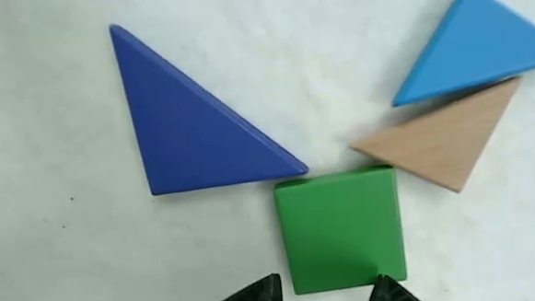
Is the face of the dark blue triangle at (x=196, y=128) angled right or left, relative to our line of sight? left
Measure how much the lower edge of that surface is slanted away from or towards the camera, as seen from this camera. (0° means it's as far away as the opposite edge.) 7 degrees away
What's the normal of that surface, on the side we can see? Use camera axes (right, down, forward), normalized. [-0.19, 0.16, -0.97]
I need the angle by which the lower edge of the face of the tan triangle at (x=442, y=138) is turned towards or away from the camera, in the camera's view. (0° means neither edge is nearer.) 8 degrees away
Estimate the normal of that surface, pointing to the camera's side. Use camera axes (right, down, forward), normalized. [-0.18, 0.16, -0.97]
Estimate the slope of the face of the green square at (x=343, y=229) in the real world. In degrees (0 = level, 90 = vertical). 1 degree
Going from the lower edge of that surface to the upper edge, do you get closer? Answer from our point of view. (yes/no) yes
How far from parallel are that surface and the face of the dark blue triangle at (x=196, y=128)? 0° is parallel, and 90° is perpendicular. 2 degrees
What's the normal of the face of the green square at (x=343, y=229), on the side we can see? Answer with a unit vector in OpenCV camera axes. [-0.16, 0.16, -0.98]
